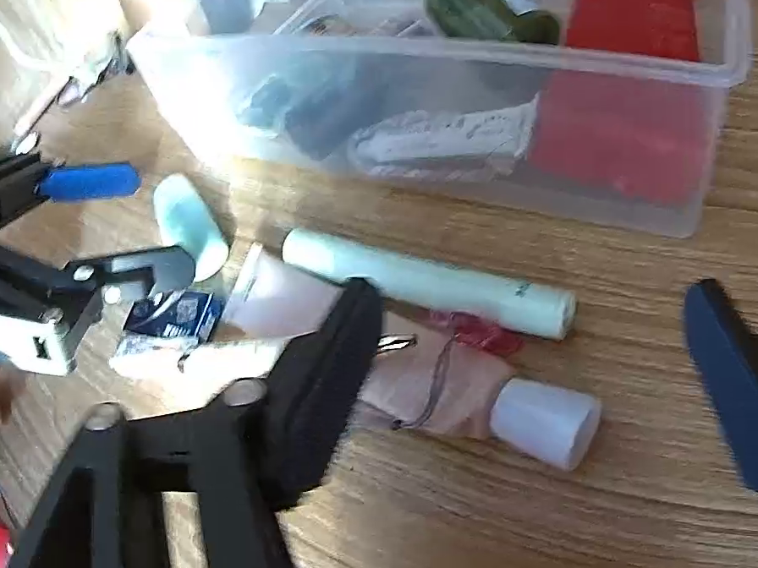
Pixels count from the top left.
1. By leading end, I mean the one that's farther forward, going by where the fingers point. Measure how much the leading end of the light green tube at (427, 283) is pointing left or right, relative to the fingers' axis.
left by 70°
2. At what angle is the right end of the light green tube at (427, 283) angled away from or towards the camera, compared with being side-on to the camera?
towards the camera by 30°
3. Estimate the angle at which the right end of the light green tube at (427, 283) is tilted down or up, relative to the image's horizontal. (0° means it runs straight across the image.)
down by 15°
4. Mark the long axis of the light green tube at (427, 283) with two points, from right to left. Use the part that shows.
(574, 318) and (282, 240)
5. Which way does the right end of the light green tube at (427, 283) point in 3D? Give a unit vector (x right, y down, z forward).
[0.81, 0.23, -0.54]
